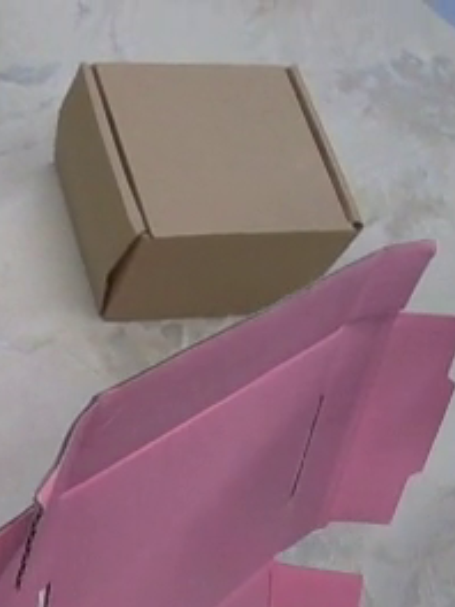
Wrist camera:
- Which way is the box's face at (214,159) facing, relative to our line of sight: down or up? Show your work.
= Normal (right, down, forward): x=0.39, y=-0.58, z=-0.72
Result: Up
